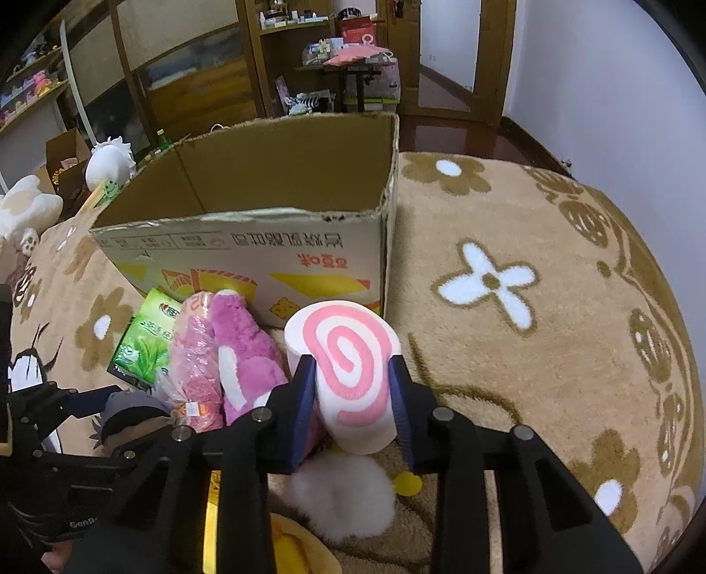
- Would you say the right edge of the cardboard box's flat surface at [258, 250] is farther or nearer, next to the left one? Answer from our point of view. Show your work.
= Normal (right, down, forward): (-0.15, 0.81, -0.57)
Result: nearer
